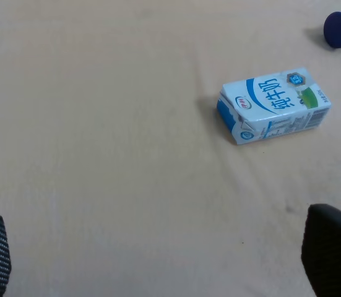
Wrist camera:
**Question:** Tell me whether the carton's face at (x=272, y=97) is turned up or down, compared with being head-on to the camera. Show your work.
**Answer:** Normal (right, down, forward): x=0.03, y=-0.58, z=-0.81
Result: up

